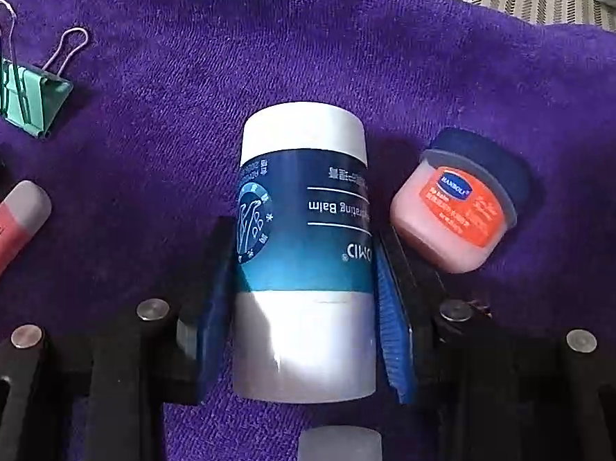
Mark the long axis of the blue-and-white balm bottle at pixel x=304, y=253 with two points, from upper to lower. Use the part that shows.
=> x=300, y=102 and x=307, y=403
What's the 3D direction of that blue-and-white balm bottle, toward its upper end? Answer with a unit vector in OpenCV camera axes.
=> x=-0.03, y=-0.98, z=0.18
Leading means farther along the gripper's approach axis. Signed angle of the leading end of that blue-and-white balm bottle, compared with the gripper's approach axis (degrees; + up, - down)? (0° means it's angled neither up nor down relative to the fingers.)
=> 50
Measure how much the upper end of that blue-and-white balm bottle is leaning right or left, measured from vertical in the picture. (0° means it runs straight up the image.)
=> 1 degree left
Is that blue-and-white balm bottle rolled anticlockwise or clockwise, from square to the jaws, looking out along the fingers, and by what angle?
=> 2 degrees anticlockwise
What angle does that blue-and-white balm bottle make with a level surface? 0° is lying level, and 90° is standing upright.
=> 1 degree
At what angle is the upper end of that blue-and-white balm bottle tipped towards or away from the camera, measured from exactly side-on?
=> 8 degrees away
